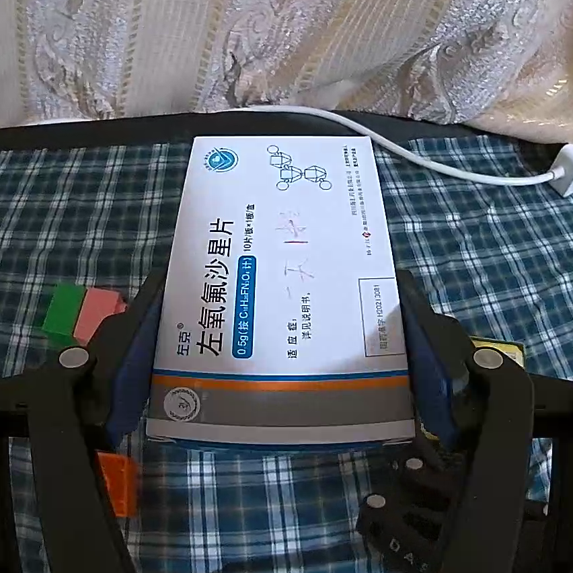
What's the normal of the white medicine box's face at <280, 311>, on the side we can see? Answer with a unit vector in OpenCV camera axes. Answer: (0.07, -0.40, -0.92)
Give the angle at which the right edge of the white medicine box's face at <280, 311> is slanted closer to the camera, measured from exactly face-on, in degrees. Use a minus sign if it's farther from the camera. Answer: -4
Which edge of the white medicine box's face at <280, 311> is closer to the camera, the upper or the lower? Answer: lower
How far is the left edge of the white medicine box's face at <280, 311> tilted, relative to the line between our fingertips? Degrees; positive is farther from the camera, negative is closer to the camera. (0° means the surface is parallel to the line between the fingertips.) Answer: -3
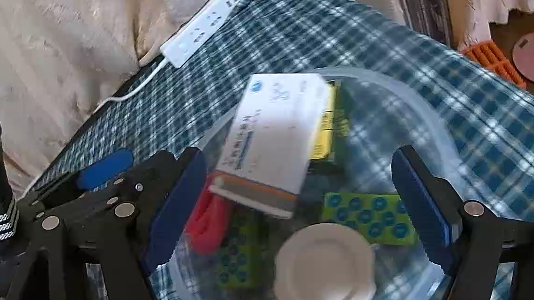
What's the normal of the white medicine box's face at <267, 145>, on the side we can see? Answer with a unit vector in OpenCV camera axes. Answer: (-0.56, -0.32, -0.76)
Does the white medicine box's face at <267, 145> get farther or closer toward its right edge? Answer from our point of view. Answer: closer
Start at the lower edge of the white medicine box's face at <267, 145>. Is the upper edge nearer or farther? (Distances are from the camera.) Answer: farther
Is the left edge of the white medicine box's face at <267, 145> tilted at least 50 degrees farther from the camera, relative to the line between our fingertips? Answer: no
